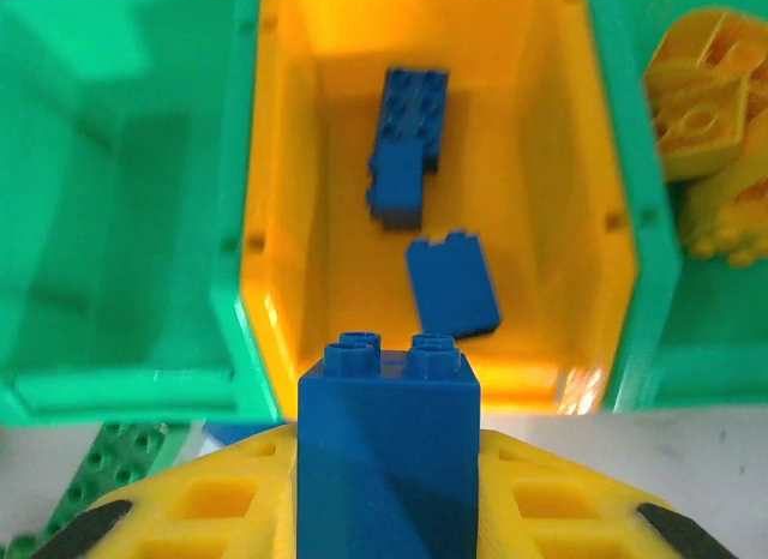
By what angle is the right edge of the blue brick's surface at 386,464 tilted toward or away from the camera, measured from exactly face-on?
7 degrees toward.

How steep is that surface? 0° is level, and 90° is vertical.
9 degrees.

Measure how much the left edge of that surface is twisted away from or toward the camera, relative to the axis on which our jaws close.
6 degrees away.

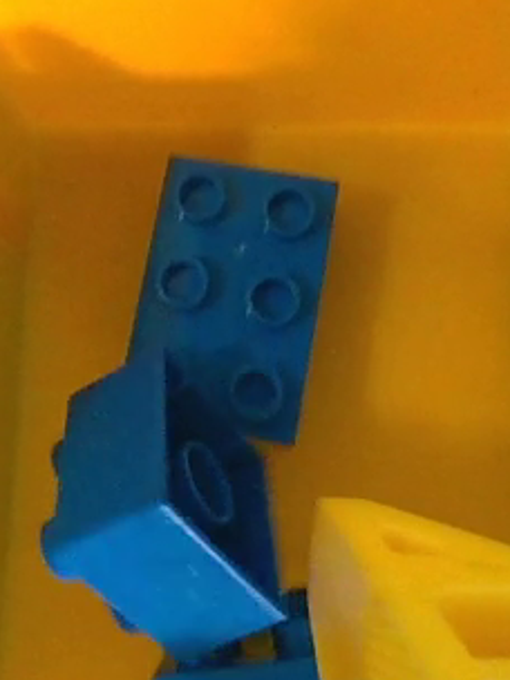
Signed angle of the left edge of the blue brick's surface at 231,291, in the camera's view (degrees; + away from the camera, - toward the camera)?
1

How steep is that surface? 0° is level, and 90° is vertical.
4 degrees.

